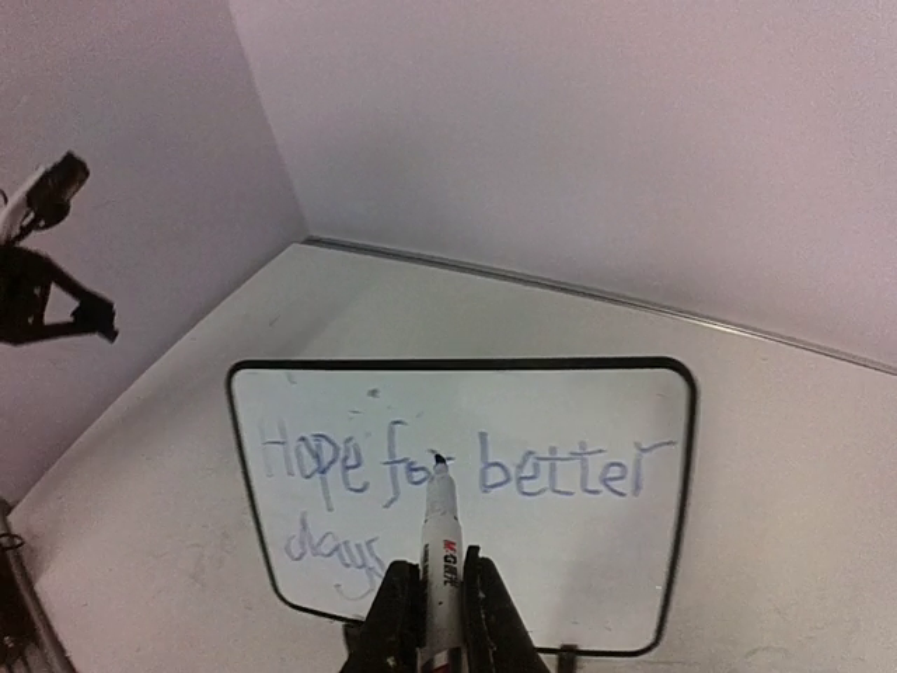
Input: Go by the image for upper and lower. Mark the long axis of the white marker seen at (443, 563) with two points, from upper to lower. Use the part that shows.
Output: (442, 454) and (444, 672)
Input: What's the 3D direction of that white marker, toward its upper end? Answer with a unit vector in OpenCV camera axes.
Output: x=-0.02, y=-0.21, z=0.98
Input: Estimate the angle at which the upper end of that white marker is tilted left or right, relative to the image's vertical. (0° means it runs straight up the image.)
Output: 0°.
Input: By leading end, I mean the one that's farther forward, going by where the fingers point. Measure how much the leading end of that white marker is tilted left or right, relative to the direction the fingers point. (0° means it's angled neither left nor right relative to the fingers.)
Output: 0°.
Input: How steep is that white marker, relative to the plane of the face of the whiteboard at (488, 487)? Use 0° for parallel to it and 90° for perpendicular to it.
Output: 75°.
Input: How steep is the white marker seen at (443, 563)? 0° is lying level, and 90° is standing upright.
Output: 28°.
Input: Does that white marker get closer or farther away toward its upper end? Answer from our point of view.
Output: Farther away.
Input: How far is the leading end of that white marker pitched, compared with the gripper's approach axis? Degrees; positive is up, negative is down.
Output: -14
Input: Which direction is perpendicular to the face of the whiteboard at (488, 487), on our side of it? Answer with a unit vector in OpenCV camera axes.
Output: x=-0.24, y=0.19, z=-0.95
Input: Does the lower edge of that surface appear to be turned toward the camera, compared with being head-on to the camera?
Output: No.
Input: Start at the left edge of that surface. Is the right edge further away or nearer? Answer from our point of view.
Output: Nearer.
